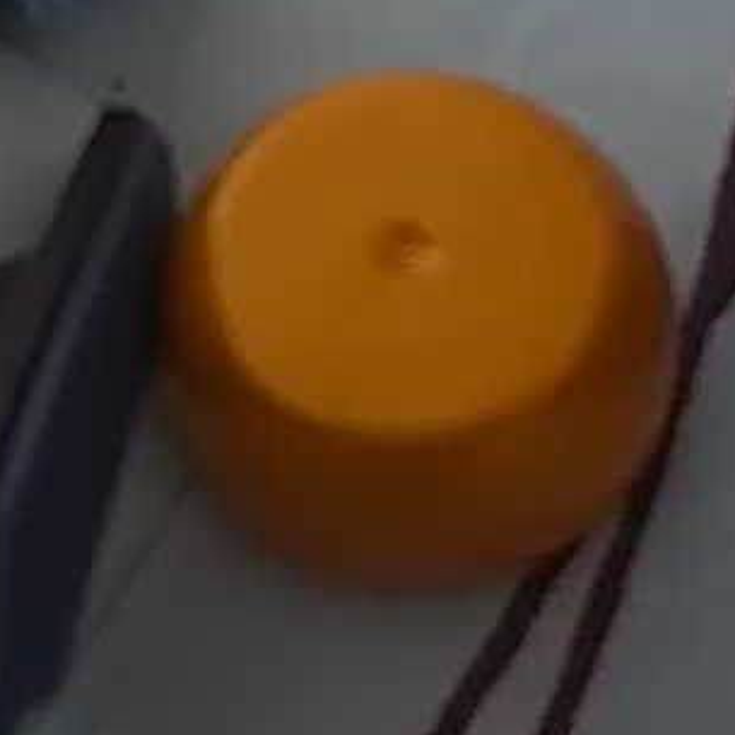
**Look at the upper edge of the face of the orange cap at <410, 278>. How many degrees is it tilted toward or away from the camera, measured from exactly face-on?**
Away by 21°.

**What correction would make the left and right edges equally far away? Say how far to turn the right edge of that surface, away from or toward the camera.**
Turn it away from the camera by 2°.

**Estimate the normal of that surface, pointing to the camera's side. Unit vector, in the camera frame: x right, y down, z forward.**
x=-0.06, y=-0.30, z=-0.95

